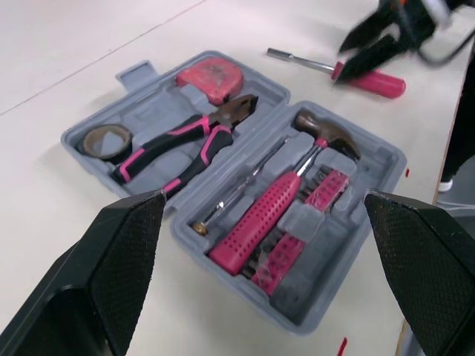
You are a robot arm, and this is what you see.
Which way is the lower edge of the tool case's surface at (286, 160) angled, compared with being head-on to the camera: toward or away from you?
toward
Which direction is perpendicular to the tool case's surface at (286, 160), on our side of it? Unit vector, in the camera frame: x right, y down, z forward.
x=0.07, y=-0.61, z=-0.79
